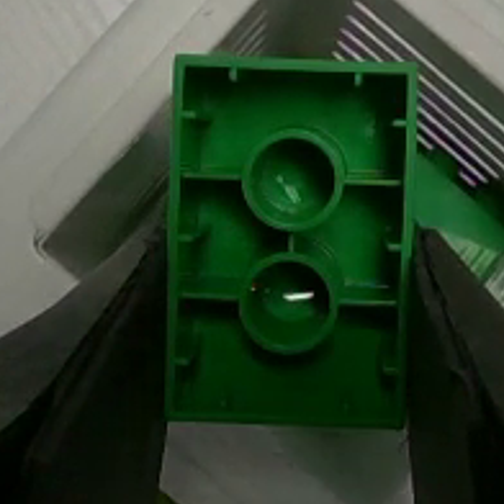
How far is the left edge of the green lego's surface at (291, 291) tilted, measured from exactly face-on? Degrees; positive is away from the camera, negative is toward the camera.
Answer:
1
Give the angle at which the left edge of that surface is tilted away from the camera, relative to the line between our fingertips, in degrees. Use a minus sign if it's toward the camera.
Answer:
-1
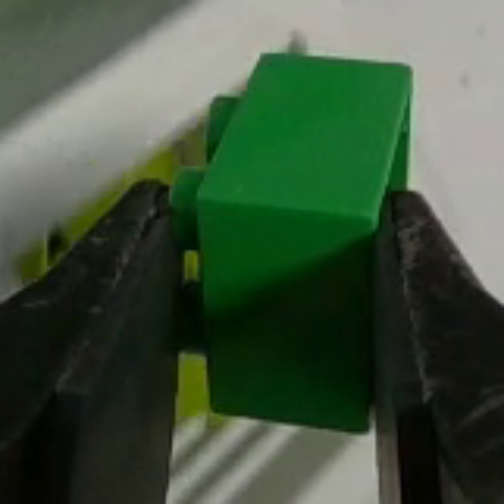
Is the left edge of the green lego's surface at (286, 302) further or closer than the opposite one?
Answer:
Further.
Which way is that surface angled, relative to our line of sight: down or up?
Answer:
Down.
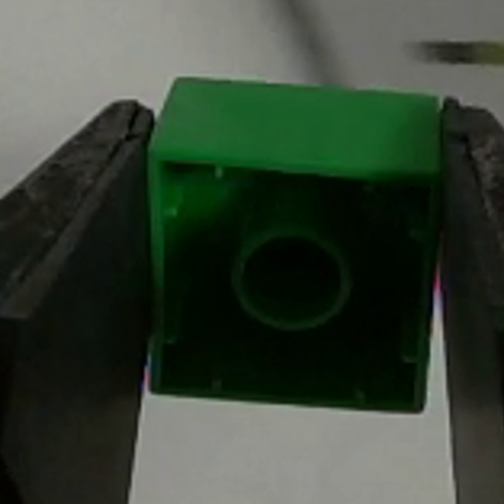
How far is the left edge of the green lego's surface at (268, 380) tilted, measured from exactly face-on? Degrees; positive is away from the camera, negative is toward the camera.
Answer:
4
